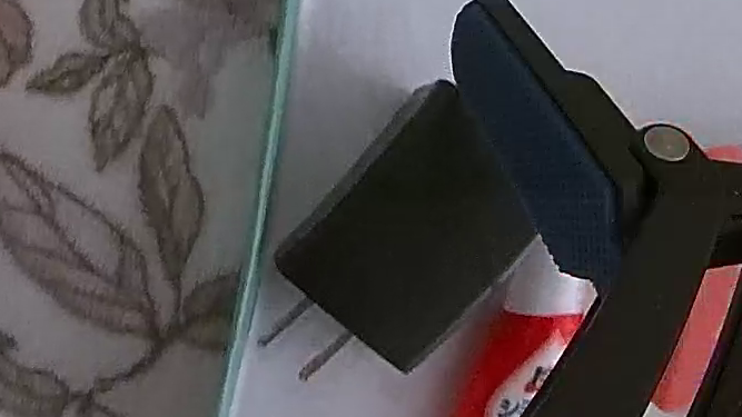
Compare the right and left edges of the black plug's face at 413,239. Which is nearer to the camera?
the left edge
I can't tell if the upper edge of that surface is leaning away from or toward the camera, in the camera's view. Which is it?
toward the camera
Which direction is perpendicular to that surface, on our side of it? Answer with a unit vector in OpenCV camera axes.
(0.12, 0.10, -0.99)
